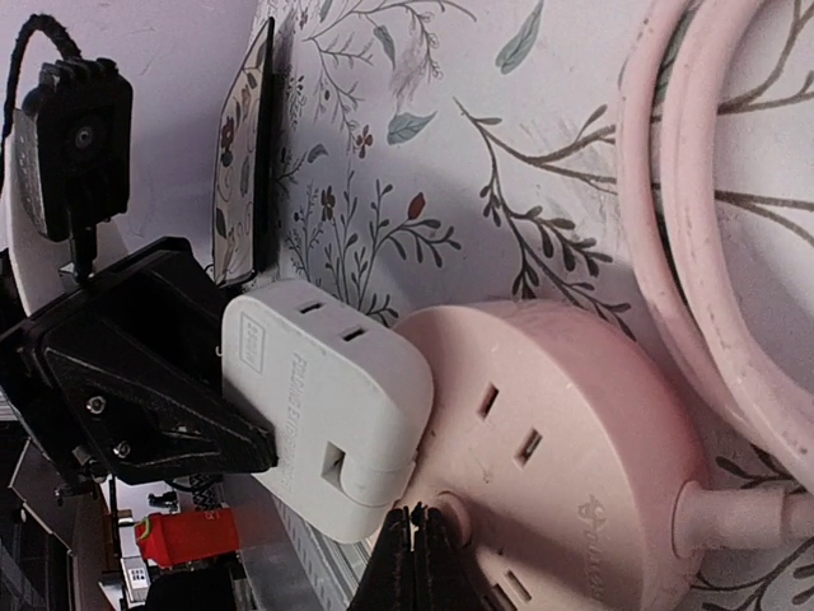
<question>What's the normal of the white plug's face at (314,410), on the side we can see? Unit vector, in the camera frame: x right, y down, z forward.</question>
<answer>x=-0.52, y=0.27, z=-0.81</answer>
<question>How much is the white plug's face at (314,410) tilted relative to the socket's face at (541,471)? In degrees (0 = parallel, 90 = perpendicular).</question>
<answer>26°.</answer>
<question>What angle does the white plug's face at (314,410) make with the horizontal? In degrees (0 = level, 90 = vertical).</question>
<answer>28°.</answer>
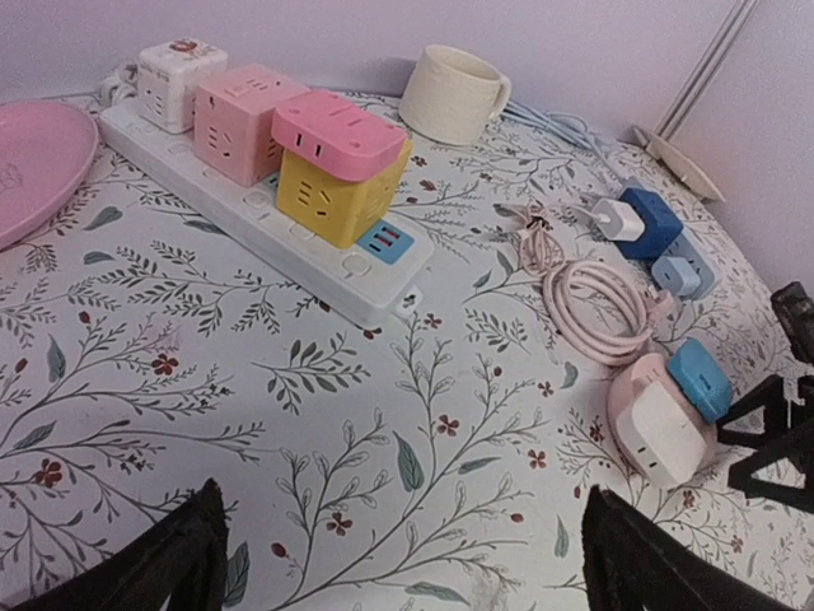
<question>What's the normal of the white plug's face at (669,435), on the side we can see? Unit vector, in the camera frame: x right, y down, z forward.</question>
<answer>x=0.31, y=-0.44, z=-0.84</answer>
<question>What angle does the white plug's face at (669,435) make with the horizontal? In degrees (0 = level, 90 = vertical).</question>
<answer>11°.</answer>
